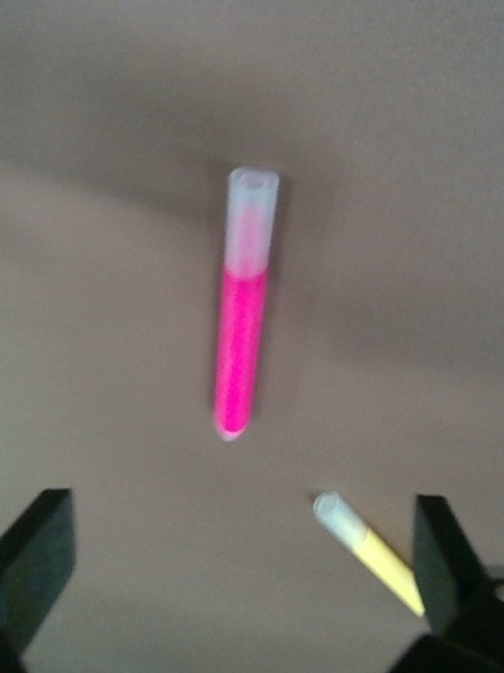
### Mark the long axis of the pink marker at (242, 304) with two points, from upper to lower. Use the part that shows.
(252, 168) and (232, 440)

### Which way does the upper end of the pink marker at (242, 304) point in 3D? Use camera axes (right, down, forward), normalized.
(0.07, -0.71, -0.70)

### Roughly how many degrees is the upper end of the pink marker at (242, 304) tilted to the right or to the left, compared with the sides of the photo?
4 deg right

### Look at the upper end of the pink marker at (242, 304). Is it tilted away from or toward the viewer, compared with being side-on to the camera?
Toward

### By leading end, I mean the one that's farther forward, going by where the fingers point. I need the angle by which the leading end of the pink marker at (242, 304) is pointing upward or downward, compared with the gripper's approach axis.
54 deg down

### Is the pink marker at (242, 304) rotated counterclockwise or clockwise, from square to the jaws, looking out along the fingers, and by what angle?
8 deg CW

